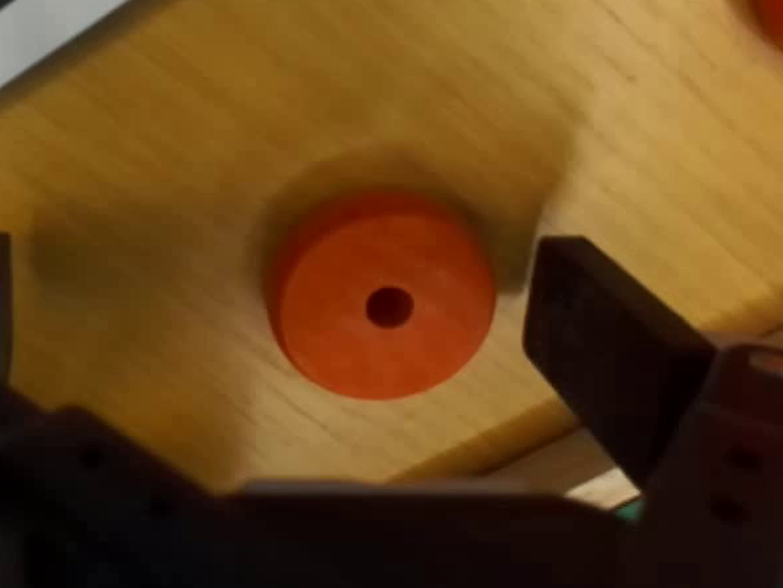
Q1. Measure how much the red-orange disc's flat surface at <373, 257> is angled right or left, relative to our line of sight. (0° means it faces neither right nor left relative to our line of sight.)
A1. Right by 14°.

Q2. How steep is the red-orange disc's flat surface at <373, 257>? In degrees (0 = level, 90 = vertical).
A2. 1°.

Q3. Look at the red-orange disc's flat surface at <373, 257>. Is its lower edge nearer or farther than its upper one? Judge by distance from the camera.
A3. Farther.

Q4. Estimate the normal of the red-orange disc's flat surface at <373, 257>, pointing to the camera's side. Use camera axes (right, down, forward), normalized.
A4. x=0.23, y=0.47, z=-0.85

